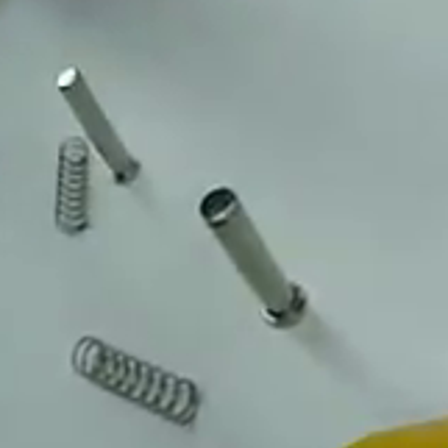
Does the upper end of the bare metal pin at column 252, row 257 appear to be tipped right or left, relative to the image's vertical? left
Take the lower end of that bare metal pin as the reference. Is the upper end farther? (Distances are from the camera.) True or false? false
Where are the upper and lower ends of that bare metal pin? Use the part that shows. column 210, row 192 and column 296, row 321
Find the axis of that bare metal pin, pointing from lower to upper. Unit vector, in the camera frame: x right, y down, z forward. x=-0.40, y=-0.59, z=-0.70
